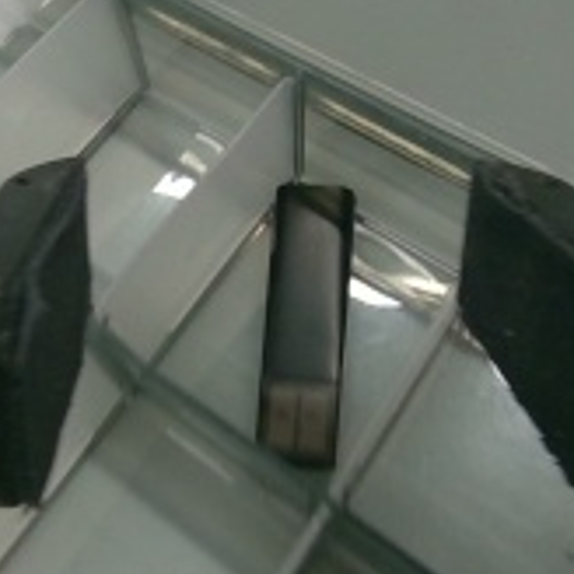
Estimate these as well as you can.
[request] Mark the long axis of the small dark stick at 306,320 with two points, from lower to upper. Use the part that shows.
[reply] 291,463 and 319,185
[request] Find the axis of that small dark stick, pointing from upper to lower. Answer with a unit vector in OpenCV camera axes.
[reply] x=-0.11, y=0.94, z=-0.33
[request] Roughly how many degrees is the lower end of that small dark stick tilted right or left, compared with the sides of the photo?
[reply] Left by 6°.
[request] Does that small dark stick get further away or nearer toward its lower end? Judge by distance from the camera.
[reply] Nearer.
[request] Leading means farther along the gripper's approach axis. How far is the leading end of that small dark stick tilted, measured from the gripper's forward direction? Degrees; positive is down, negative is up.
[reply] -45
